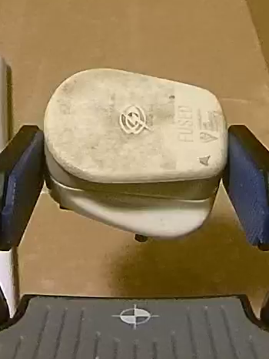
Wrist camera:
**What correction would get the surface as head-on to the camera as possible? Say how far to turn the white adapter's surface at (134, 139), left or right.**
Turn it left by 1 deg.

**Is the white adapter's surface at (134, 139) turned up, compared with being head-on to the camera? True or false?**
True.

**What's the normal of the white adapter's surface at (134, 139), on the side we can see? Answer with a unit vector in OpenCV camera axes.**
(0.02, -0.44, -0.90)

